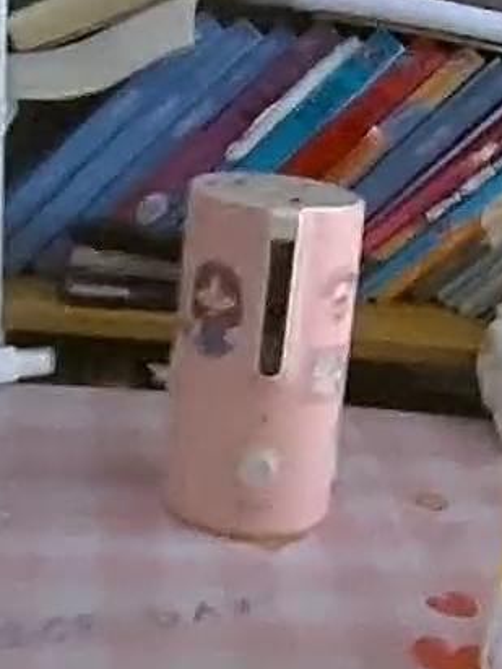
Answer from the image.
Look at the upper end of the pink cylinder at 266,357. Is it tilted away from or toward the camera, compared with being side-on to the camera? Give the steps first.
Ends: upper 285,176; lower 244,539
Axis, lower to upper (right, down, forward): [0.10, -0.95, -0.30]
Result: Toward
